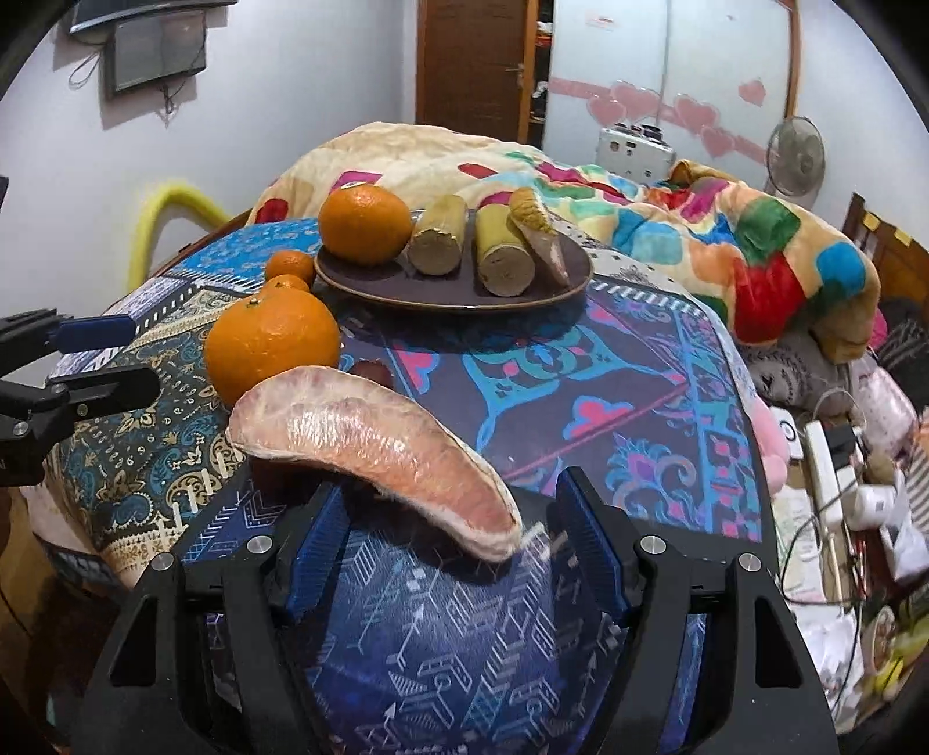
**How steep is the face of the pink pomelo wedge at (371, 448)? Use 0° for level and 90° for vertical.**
13 degrees

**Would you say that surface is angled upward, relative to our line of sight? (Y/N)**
Y

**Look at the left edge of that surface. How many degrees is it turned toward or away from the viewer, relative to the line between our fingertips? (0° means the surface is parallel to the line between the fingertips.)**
9 degrees toward

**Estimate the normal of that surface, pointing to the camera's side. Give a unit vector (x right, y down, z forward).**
(0.18, -0.58, -0.79)

